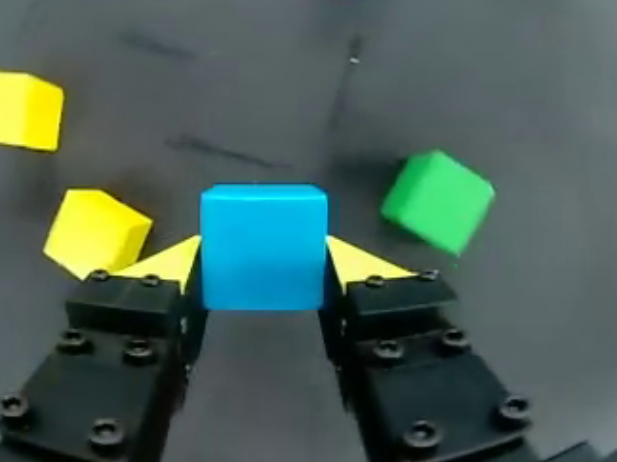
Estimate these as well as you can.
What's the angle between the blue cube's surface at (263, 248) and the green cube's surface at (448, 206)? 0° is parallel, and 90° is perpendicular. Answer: 6 degrees
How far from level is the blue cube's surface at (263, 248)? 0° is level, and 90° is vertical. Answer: 5 degrees
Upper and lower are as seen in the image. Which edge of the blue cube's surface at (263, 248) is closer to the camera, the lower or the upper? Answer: The upper edge
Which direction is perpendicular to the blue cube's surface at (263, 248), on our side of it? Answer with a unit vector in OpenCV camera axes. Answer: x=0.09, y=0.22, z=-0.97
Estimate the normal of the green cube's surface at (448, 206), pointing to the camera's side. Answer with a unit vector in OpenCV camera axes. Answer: x=0.06, y=0.12, z=-0.99
